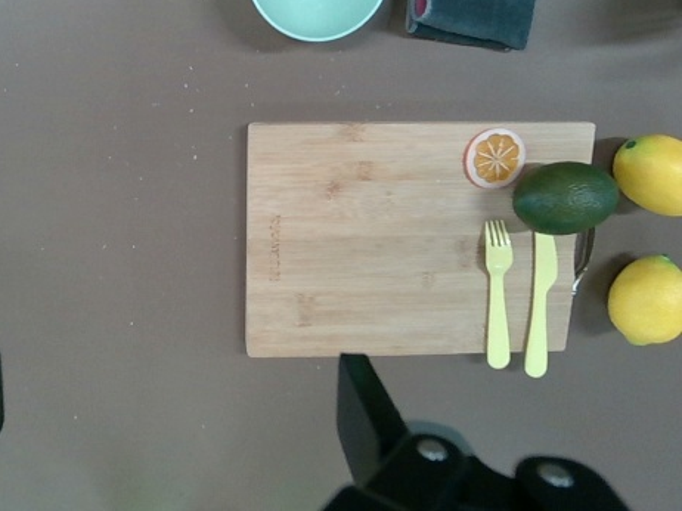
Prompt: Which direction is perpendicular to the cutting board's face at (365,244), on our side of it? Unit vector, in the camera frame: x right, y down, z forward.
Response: x=0.22, y=0.36, z=-0.91

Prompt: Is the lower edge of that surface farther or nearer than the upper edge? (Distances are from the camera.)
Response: Farther.

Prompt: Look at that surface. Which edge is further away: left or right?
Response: The right edge.

